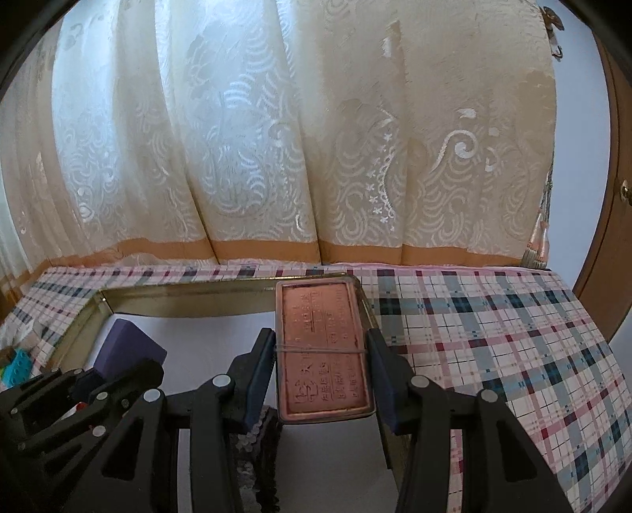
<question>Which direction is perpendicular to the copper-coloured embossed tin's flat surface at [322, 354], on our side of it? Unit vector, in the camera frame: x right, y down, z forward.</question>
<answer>(-0.02, -0.68, -0.73)</answer>
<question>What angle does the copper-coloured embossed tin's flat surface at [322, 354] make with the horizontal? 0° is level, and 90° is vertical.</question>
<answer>17 degrees</answer>
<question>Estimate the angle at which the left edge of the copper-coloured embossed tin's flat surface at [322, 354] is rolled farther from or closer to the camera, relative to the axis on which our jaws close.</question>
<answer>1 degree farther</answer>
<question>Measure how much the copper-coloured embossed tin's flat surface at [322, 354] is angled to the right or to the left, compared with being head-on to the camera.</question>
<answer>0 degrees</answer>
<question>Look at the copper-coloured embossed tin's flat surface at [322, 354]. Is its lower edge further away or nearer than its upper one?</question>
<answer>nearer</answer>
